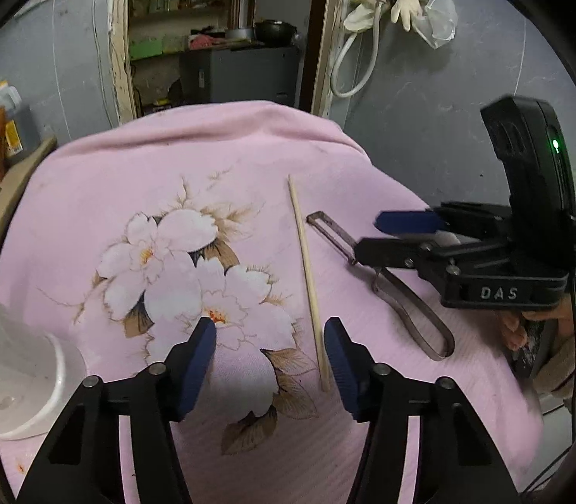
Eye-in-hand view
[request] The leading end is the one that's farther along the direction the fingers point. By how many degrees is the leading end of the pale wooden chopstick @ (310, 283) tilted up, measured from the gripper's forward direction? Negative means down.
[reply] 38
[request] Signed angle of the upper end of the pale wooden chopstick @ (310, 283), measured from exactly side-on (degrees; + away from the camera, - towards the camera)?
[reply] 39
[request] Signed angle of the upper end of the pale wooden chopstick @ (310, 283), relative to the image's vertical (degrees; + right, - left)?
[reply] -9
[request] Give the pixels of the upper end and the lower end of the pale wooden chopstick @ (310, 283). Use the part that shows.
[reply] (289, 175) and (325, 392)
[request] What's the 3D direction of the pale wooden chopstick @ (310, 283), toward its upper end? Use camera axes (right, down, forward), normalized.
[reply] x=-0.10, y=-0.77, z=0.63
